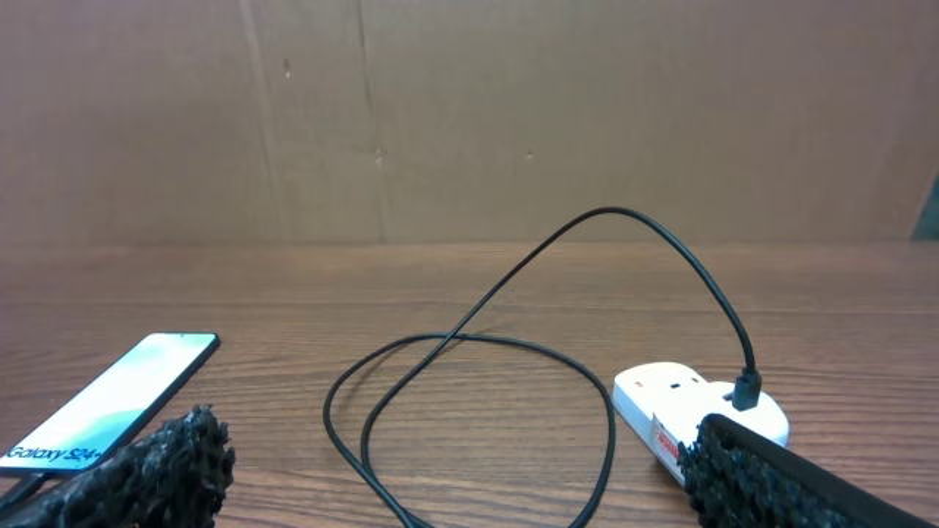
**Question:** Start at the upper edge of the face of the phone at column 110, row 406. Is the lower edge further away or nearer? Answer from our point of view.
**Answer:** Nearer

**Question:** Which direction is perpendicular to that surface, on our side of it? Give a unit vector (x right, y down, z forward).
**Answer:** [-0.06, -0.89, -0.44]

